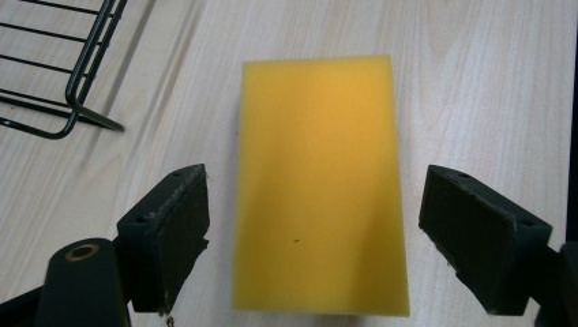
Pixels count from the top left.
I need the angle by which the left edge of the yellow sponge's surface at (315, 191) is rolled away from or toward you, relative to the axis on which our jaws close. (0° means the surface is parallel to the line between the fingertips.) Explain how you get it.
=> Normal (right, down, forward): (-0.10, -0.22, -0.97)
Line between the fingertips: (1.00, 0.00, 0.00)
Result: 6° away from me.
